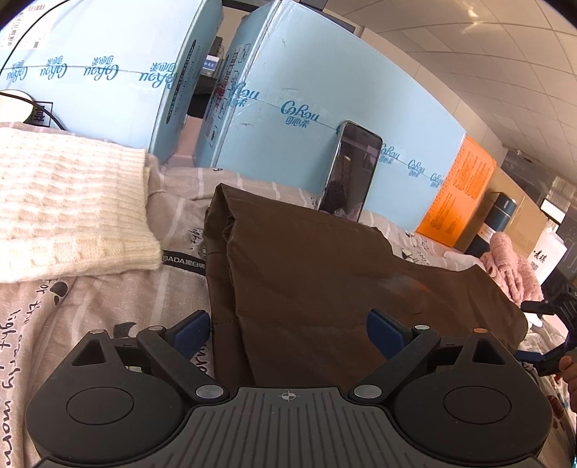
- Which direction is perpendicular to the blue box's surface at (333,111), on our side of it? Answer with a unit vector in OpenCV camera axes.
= x=0.38, y=0.52, z=-0.76
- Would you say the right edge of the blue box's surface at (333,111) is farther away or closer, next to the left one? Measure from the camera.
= Farther away.
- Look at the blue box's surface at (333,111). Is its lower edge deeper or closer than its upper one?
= Deeper.
